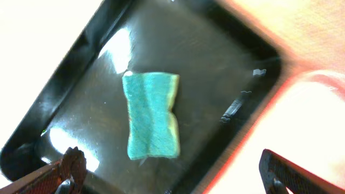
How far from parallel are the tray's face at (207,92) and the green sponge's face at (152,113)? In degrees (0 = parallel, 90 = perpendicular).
5°

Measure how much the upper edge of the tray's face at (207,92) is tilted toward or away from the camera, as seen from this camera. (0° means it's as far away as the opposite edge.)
5° toward the camera

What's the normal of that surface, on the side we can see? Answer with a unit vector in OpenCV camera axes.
[0.03, 0.10, -0.99]

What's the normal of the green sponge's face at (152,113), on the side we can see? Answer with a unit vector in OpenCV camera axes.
[0.05, 0.01, -1.00]

